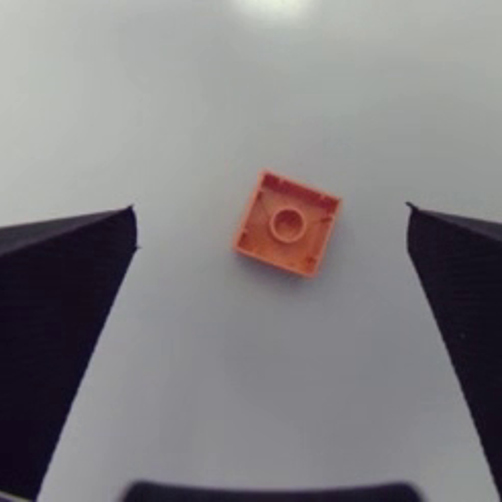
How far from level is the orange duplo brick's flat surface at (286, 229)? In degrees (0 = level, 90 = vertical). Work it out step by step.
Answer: Normal (right, down, forward): x=-0.12, y=-0.01, z=-0.99
Up: x=0.03, y=0.03, z=-1.00
Result: 9 degrees
